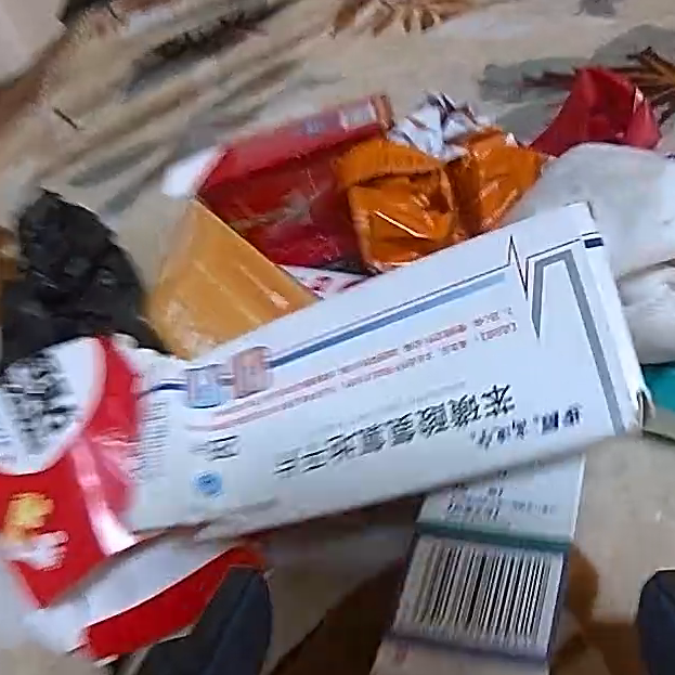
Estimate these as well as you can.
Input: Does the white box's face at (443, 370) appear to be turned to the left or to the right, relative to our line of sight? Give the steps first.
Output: Normal (right, down, forward): [-0.50, -0.25, -0.83]
Result: left
